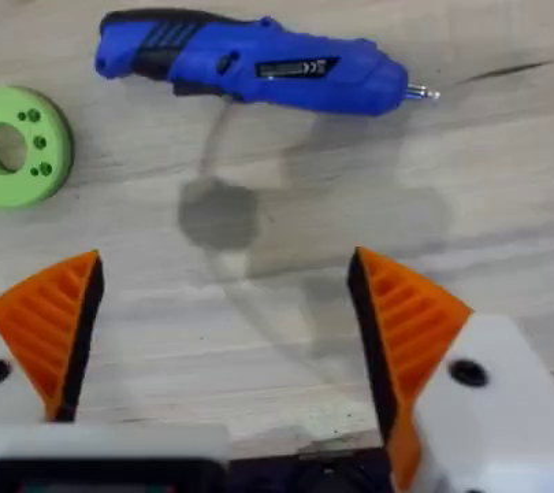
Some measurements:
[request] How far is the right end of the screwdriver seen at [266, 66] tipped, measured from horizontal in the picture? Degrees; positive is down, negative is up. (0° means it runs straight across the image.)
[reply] 10
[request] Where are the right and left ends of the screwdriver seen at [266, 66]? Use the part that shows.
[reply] [439, 97] and [96, 36]
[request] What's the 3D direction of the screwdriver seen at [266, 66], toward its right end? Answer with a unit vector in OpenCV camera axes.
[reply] [0.98, 0.21, 0.01]
